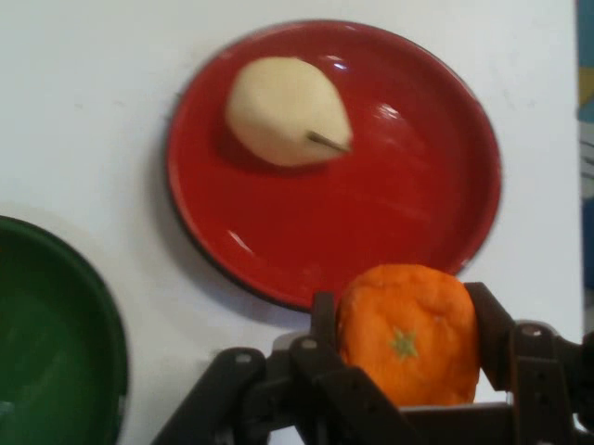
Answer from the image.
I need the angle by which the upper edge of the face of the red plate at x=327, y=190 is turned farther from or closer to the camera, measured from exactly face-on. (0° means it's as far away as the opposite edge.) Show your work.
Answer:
Normal (right, down, forward): [0.13, -0.39, -0.91]
Result: 26 degrees farther
